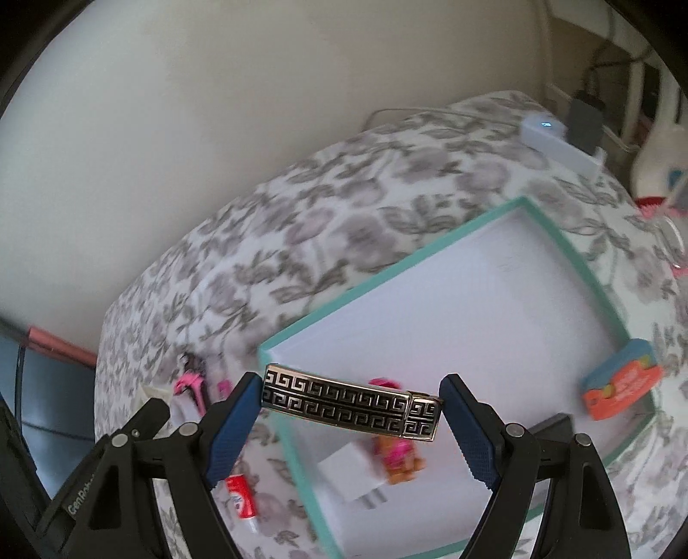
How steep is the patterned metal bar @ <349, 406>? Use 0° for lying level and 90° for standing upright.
20°
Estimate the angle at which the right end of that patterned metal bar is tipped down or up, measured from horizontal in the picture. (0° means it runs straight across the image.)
13° down
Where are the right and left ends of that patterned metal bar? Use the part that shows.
<438, 422> and <262, 383>
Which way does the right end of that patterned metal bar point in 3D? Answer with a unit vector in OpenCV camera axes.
(0.97, 0.18, -0.15)
